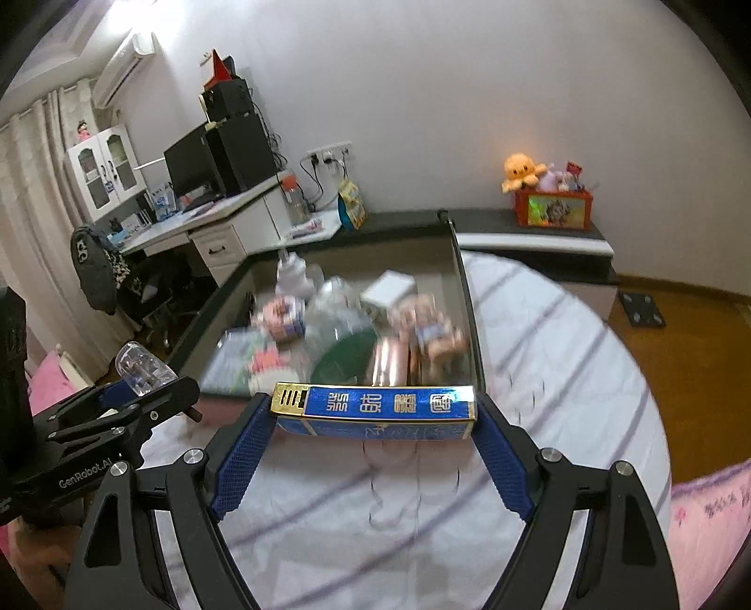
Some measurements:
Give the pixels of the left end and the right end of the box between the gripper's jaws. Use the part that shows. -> column 271, row 406 and column 476, row 414
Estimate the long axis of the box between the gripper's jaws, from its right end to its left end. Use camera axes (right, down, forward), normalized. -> (-0.99, 0.02, 0.13)
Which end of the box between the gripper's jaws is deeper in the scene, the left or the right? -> Left.
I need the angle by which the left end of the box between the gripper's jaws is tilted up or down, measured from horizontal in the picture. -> Up by 2 deg.
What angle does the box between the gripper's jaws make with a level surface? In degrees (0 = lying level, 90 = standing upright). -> 6 deg.
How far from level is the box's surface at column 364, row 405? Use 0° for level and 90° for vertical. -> 10 deg.
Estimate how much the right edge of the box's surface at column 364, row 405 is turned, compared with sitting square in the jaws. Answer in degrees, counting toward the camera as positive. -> 8
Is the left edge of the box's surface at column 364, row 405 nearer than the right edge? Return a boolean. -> False
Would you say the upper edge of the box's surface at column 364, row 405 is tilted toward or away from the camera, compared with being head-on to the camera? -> Away.
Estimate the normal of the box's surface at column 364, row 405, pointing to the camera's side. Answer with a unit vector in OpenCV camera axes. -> (-0.12, -0.68, -0.72)
